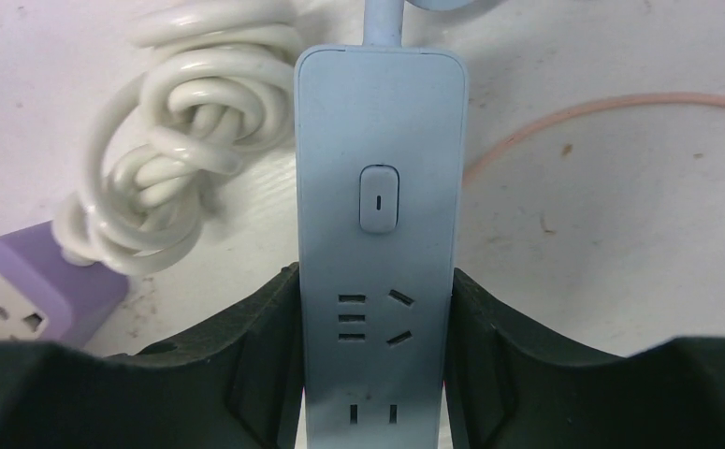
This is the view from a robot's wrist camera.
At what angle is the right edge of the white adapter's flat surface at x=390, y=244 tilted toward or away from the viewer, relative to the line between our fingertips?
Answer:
1° away.
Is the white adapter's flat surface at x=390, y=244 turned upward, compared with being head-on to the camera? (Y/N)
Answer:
N
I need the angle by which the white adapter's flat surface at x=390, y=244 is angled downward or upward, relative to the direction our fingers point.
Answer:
33° up.
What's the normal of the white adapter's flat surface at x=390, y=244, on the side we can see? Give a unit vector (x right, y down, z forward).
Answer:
(-0.03, 0.30, -0.95)
